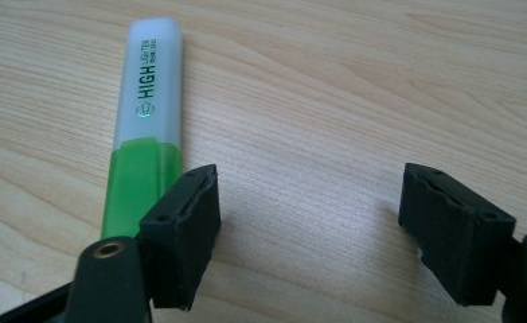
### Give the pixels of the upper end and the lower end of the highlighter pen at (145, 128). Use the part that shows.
(159, 14) and (132, 238)

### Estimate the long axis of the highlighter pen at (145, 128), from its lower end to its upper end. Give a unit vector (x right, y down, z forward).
x=-0.11, y=-0.85, z=0.51

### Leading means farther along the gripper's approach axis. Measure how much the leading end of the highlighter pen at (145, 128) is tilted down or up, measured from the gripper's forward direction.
41° up

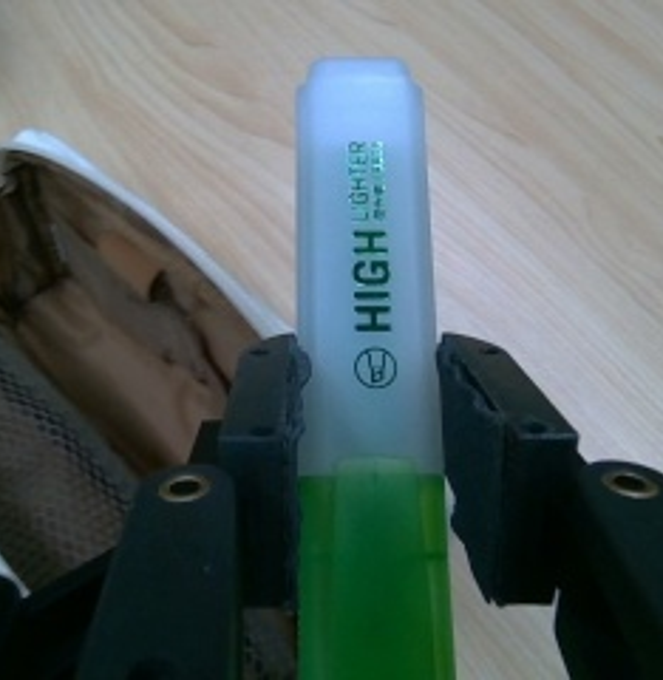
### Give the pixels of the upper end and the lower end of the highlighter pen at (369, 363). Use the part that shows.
(361, 58) and (376, 679)

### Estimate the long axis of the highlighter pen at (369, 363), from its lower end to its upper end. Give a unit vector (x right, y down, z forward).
x=-0.01, y=-0.96, z=0.28

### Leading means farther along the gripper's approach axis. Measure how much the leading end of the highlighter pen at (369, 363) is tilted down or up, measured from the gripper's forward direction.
56° up

